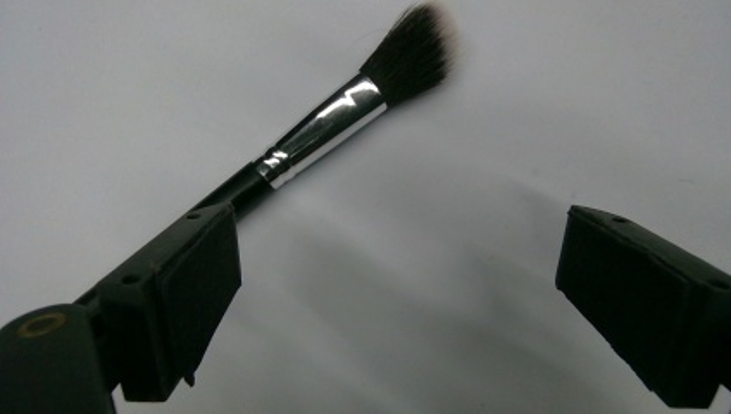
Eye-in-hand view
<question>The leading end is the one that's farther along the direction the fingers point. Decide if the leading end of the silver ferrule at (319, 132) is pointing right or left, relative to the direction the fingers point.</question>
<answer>right</answer>
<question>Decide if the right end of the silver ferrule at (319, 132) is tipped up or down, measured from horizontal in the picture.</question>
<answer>up</answer>
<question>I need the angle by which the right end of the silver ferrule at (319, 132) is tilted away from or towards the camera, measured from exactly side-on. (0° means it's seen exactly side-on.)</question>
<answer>away from the camera by 6°</answer>
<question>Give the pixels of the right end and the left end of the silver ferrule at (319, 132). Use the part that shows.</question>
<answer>(376, 87) and (262, 177)</answer>
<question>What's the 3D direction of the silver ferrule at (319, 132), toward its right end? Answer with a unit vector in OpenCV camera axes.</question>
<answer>[0.77, -0.63, 0.07]</answer>
